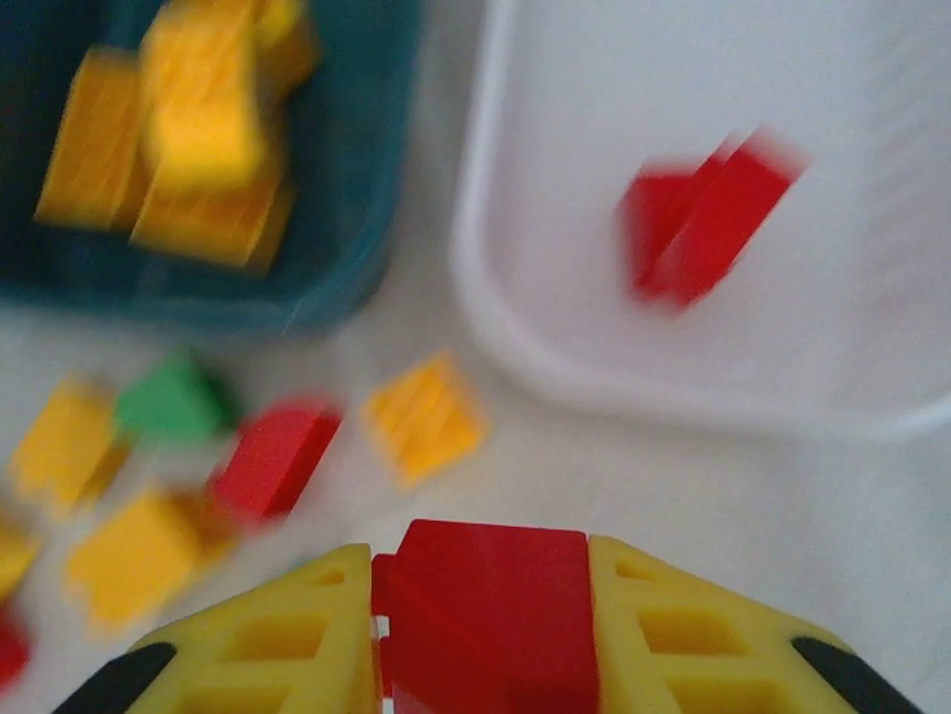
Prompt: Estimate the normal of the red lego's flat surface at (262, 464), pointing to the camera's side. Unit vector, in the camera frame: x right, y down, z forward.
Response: (-0.02, -0.18, -0.98)

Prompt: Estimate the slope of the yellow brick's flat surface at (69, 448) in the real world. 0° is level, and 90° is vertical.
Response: 0 degrees.

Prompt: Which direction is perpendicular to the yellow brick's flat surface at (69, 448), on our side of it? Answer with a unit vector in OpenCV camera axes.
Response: (-0.03, -0.18, -0.98)

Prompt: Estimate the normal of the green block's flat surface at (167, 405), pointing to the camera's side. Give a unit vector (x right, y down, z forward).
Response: (-0.03, -0.16, -0.99)

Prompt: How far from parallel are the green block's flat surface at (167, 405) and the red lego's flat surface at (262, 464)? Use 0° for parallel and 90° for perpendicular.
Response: 1 degree.

